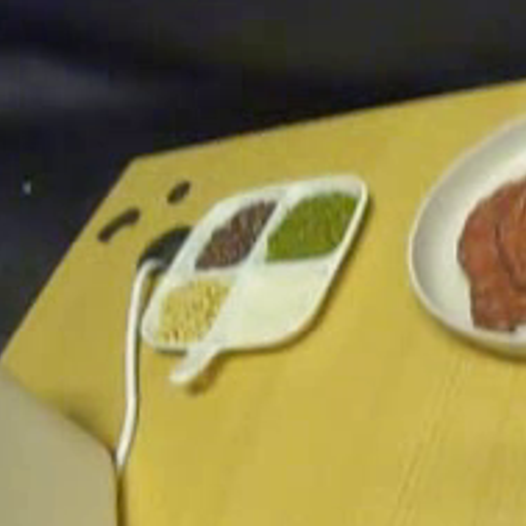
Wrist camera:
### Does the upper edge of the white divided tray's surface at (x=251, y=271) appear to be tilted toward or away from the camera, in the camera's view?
away

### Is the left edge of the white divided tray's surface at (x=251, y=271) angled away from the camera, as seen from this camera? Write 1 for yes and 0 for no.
1

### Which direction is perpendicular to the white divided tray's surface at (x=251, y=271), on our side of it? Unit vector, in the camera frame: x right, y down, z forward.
(-0.50, -0.67, -0.54)

